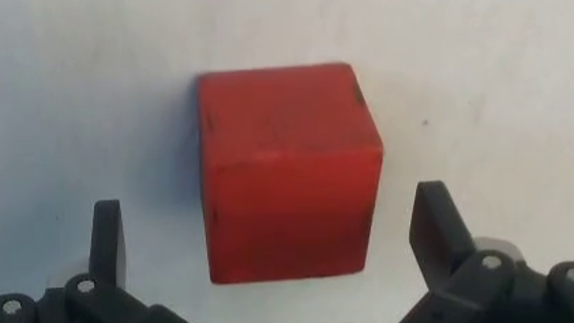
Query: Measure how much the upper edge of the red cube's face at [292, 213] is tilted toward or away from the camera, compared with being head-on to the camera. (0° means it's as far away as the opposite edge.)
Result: Toward by 37°
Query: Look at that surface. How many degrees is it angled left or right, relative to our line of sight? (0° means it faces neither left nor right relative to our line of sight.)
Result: Right by 11°
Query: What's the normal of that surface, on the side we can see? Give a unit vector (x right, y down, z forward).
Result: [0.16, 0.54, -0.83]
